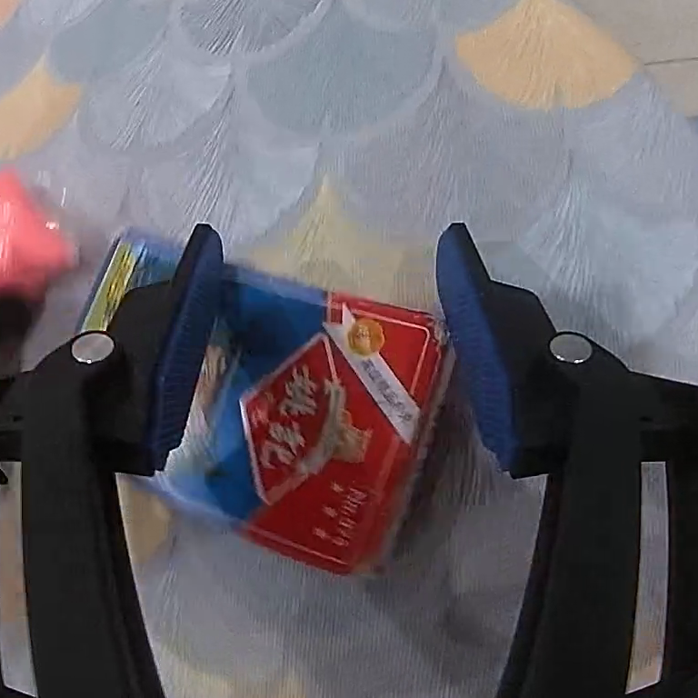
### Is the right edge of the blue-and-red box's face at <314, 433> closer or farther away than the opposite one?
Closer

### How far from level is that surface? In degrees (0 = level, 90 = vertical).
3 degrees

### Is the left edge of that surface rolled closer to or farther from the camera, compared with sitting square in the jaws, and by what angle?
Farther by 13 degrees

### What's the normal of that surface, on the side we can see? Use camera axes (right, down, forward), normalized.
(-0.19, -0.15, -0.97)

